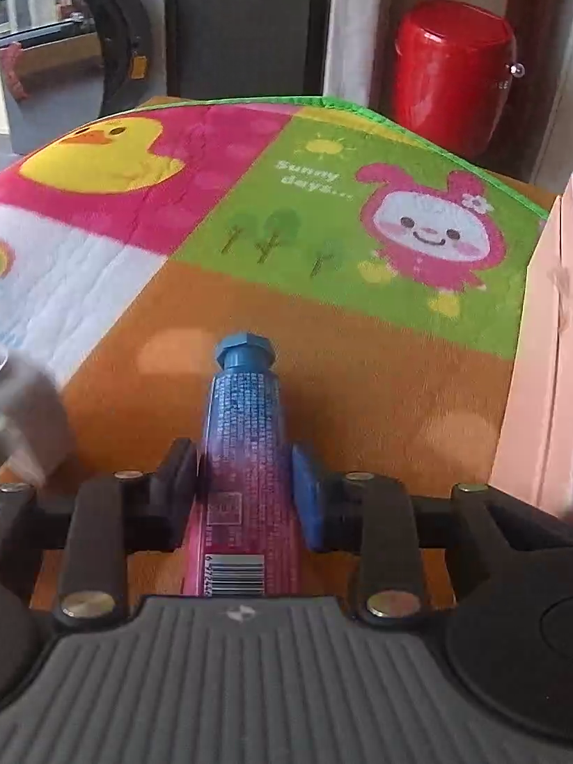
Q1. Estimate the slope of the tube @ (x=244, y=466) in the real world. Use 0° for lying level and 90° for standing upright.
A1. 10 degrees

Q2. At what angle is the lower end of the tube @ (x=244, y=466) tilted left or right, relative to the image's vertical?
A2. right by 2 degrees

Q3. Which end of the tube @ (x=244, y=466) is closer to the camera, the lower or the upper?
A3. lower

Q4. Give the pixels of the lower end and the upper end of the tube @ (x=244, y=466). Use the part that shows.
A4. (x=248, y=597) and (x=239, y=333)

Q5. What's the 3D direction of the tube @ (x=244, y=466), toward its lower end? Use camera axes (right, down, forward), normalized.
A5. [0.09, 0.66, -0.75]

